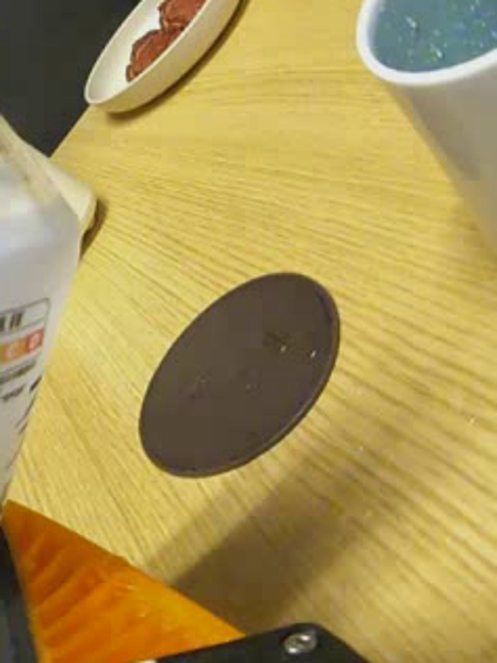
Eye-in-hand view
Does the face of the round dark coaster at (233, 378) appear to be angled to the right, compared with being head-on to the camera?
No
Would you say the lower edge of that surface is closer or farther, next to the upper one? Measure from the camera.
Closer
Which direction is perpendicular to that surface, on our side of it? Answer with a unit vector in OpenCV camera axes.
(-0.63, -0.51, -0.59)
